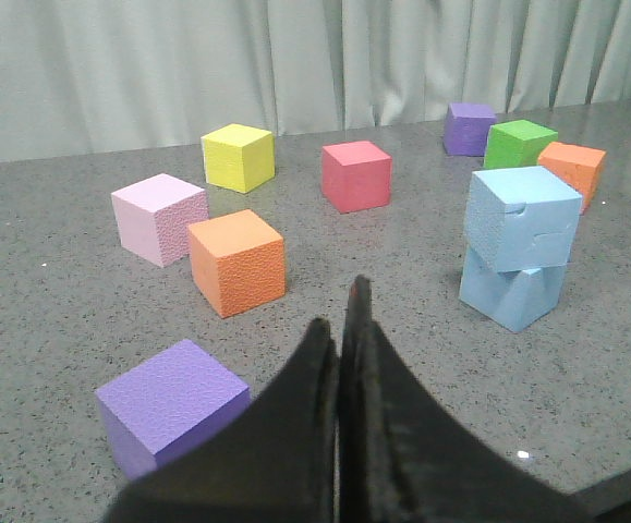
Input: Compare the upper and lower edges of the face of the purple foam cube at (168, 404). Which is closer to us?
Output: lower
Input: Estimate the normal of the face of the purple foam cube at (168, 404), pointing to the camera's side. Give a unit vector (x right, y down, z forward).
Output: x=-0.01, y=-0.83, z=-0.55
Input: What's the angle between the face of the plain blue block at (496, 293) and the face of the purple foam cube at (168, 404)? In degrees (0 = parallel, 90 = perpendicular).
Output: 90°
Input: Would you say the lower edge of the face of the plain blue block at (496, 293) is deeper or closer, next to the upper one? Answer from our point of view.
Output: deeper
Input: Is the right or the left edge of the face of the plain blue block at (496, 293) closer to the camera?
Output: right
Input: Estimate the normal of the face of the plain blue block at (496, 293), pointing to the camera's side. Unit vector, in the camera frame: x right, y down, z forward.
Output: x=-0.78, y=0.34, z=-0.52
